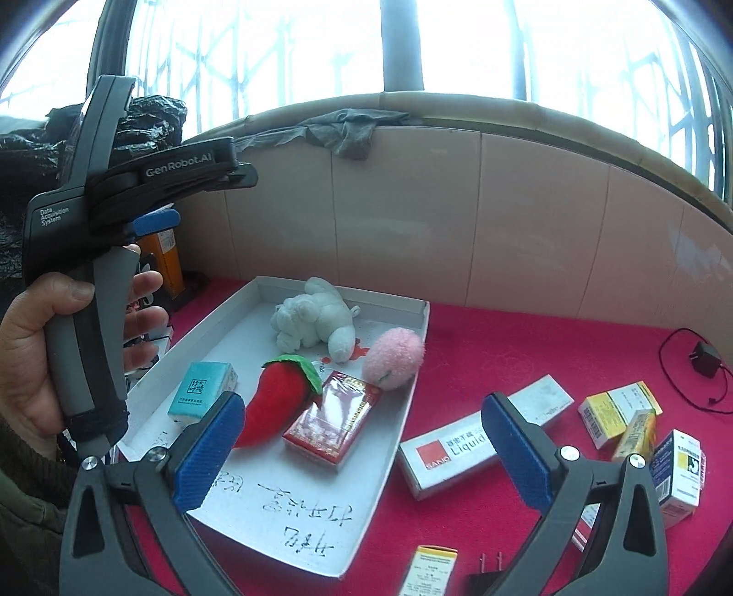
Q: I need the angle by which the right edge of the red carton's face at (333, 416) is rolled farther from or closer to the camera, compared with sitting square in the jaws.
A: 1 deg closer
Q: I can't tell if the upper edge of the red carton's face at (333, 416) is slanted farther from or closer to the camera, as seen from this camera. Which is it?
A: Farther
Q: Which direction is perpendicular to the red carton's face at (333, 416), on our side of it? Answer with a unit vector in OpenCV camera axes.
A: x=0.00, y=-0.84, z=-0.54
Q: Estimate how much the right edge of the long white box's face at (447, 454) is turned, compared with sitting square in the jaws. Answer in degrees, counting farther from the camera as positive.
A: -2
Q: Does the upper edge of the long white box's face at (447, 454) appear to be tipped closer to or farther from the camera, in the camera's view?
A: Farther
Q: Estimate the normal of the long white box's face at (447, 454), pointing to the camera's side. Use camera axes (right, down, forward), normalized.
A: x=-0.02, y=-0.85, z=-0.52
